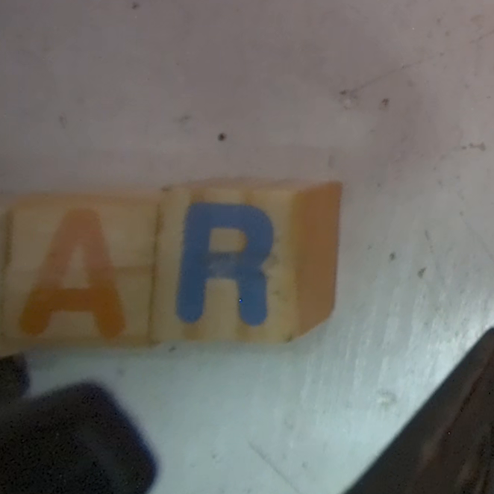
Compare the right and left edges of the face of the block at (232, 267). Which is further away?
left
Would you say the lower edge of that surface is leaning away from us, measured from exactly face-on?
yes
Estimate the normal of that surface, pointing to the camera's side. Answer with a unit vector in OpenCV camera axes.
x=-0.61, y=0.22, z=-0.76
